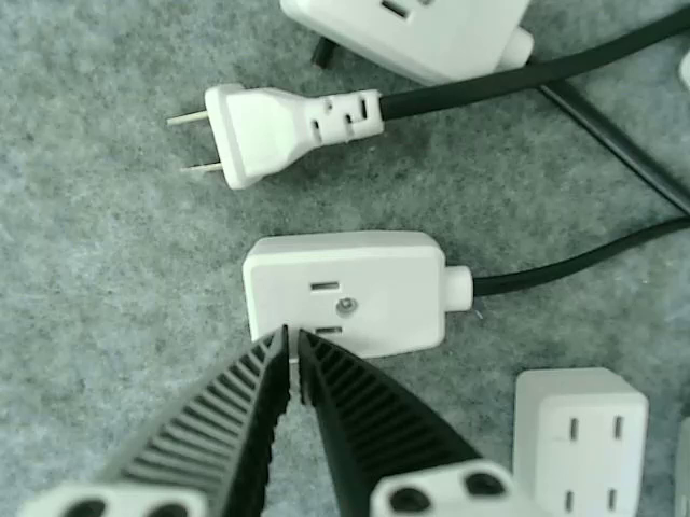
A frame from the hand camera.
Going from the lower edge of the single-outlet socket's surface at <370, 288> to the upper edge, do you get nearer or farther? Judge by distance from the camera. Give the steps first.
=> Normal (right, down, forward): [0.05, 0.24, -0.97]
Result: Nearer
